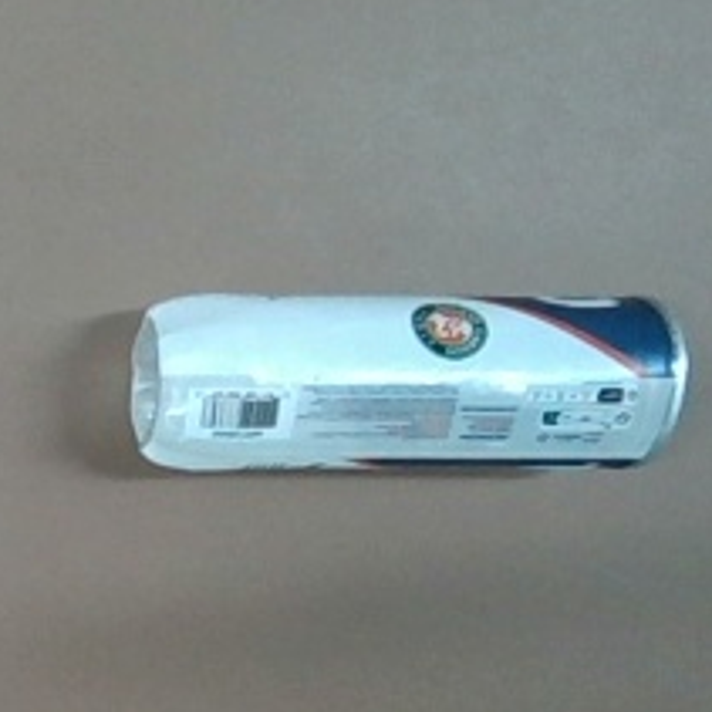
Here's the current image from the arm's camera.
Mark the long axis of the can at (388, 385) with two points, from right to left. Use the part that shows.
(687, 387) and (129, 384)
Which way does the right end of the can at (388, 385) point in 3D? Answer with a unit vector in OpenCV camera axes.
[0.94, 0.03, 0.34]
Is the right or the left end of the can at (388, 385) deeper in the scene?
the right end
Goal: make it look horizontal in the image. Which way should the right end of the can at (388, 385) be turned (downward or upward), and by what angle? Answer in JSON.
{"turn": "none", "degrees": 0}
